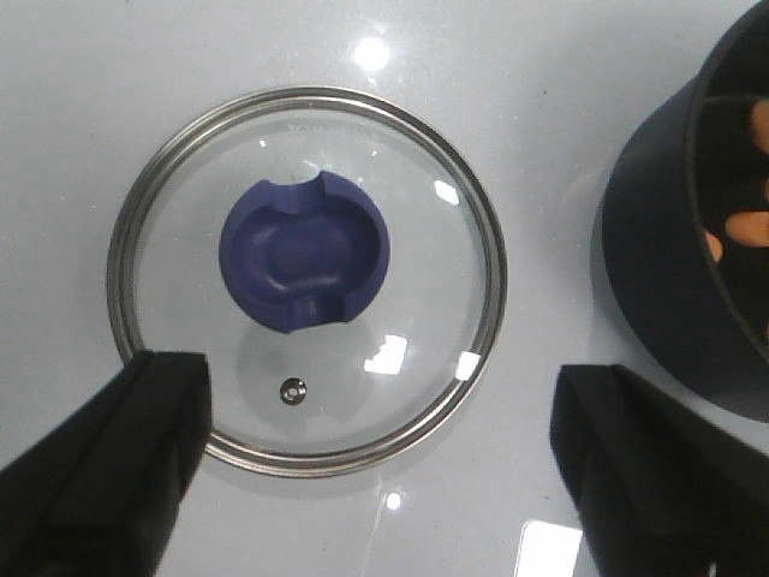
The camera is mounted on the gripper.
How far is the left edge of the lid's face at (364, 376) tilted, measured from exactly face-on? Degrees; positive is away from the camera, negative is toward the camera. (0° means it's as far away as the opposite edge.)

-1

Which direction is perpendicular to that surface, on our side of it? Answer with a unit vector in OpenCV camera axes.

x=0.06, y=-0.14, z=-0.99

